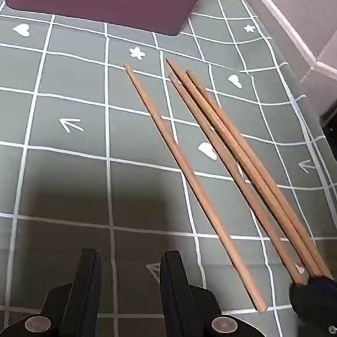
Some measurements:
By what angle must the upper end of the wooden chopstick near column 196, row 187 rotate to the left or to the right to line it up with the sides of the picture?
turn it 29° right
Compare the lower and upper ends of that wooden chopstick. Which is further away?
upper
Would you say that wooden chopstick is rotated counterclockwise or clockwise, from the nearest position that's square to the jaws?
CCW
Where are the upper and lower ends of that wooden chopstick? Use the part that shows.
column 124, row 64 and column 263, row 312
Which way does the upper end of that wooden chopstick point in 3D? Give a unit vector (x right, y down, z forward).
(-0.44, -0.80, 0.42)
